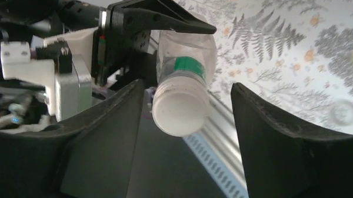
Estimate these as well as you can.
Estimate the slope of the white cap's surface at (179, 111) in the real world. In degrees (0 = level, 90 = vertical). 53°
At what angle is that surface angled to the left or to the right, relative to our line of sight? left by 5°
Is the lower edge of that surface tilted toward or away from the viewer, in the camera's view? away
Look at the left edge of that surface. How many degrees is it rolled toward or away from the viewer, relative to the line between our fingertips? away by 2°
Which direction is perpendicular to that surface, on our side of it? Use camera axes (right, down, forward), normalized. x=-0.09, y=0.50, z=-0.86
